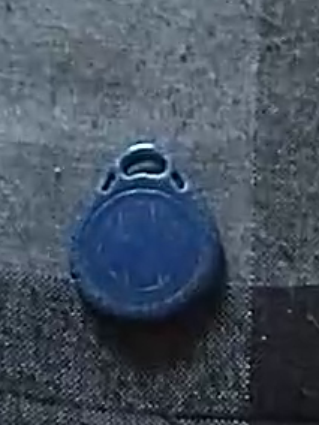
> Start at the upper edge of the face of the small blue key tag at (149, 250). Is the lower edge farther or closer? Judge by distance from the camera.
closer
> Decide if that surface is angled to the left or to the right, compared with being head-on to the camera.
left
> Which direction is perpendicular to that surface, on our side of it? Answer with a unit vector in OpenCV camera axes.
x=-0.17, y=-0.28, z=-0.94
